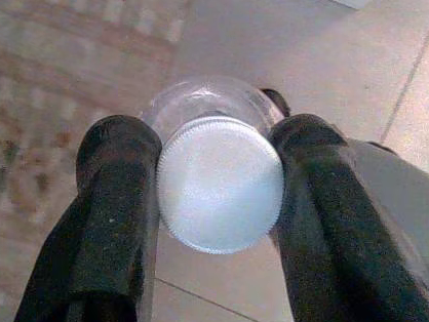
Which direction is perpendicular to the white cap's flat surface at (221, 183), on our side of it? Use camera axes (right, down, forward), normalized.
(0.05, 0.18, -0.98)

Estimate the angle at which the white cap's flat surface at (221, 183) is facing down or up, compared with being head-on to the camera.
Down by 13 deg

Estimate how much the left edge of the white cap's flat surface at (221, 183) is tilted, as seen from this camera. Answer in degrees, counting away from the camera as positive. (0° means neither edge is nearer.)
-4

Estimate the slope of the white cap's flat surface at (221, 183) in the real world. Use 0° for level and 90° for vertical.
5 deg

